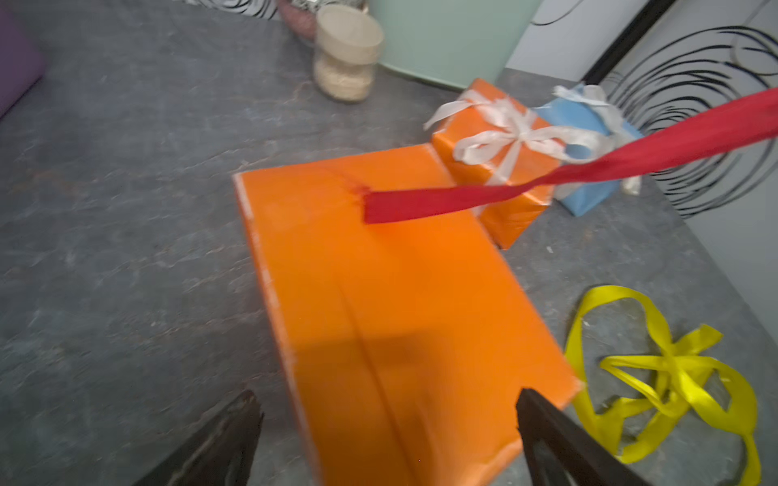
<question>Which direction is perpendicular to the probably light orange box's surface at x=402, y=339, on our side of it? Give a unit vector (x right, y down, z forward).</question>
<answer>[0.27, -0.46, -0.85]</answer>
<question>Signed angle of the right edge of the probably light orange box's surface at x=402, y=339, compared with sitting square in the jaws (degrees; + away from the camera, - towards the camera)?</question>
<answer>15</answer>
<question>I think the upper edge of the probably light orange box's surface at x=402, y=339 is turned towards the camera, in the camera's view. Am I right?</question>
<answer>No</answer>
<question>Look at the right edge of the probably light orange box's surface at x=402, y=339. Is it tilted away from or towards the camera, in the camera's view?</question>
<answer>Away</answer>
